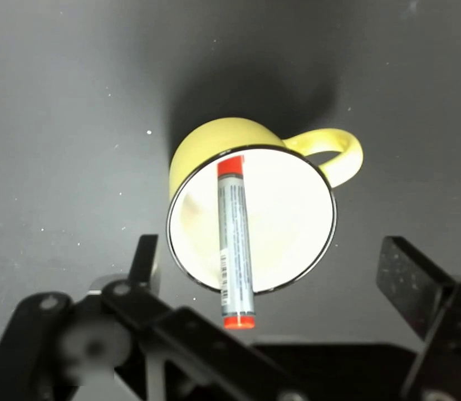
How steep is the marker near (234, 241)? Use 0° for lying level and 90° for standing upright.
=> 47°
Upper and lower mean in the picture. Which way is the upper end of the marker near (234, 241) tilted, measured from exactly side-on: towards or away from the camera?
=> away
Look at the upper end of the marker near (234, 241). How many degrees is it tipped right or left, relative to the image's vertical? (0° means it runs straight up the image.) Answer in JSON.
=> {"direction": "left", "degrees": 2}
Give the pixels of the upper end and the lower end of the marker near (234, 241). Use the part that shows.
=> (230, 157) and (237, 329)
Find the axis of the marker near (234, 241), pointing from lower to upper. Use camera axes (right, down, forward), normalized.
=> [-0.03, -0.93, 0.37]
